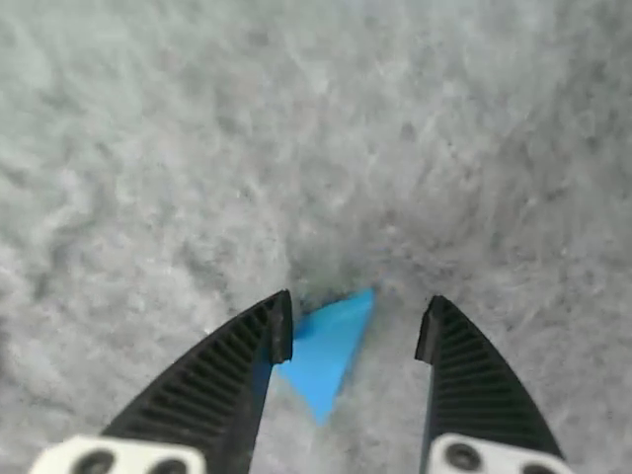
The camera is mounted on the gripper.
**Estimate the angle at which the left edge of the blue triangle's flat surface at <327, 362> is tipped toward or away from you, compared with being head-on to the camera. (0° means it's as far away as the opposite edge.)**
Toward by 4°

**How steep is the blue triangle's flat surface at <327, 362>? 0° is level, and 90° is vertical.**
2°

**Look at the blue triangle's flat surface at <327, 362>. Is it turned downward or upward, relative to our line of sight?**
Down

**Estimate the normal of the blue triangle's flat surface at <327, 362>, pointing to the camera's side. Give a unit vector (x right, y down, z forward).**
[0.03, 0.45, -0.89]

